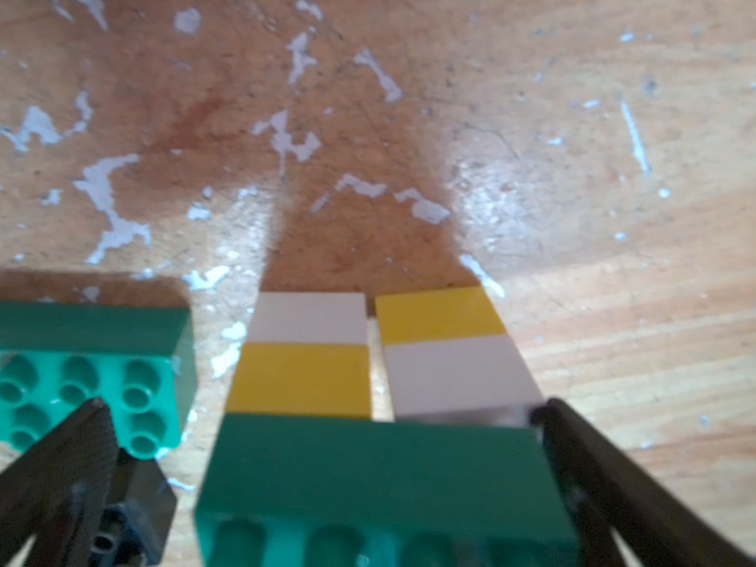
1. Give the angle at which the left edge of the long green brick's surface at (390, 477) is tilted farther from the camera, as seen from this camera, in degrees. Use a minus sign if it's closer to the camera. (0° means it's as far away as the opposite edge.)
-4
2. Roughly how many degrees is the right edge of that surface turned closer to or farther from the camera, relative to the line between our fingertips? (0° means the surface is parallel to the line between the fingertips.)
Closer by 2 deg.
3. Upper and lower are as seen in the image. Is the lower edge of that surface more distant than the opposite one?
No.
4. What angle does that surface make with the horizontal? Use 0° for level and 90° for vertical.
90 deg.
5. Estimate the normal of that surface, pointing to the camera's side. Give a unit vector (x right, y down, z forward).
[0.03, -0.81, -0.58]
